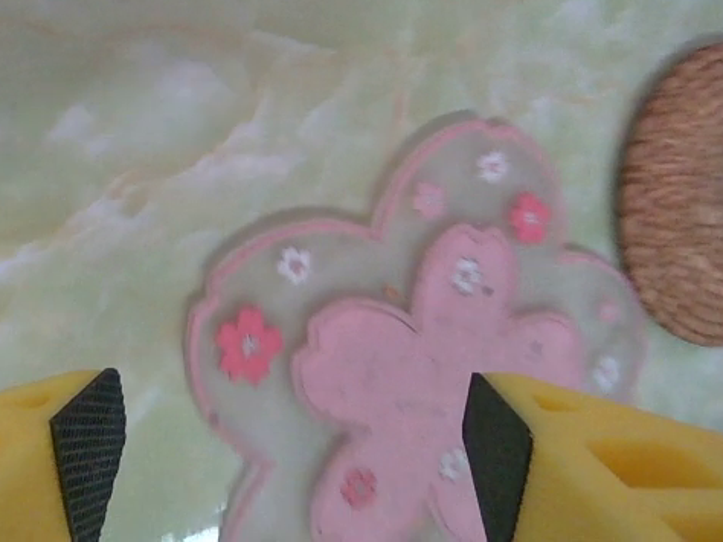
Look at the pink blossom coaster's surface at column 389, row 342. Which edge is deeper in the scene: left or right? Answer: Right.
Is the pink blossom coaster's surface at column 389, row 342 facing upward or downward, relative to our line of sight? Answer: Down.
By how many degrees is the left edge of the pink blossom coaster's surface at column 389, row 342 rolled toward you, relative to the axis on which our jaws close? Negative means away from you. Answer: 22
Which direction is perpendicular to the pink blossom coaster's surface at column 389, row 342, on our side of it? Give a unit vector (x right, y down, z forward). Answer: (0.47, 0.21, -0.86)
